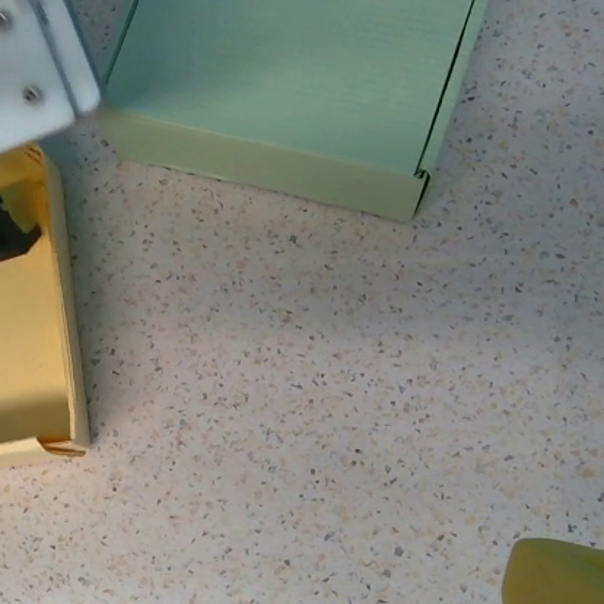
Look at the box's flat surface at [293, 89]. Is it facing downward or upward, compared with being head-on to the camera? upward
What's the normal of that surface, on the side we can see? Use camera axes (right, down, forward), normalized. x=-0.06, y=-0.24, z=-0.97
